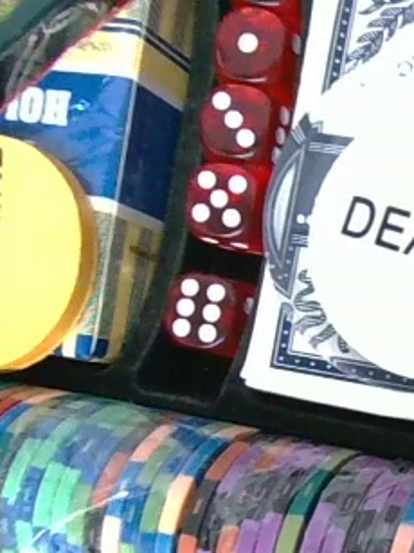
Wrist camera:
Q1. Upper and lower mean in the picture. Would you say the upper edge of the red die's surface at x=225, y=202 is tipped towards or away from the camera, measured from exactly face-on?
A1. Away from the camera

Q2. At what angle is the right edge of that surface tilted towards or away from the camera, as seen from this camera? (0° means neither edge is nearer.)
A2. Towards the camera by 31°

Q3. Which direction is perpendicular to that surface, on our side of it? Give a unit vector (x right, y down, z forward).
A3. (-0.53, -0.09, -0.84)

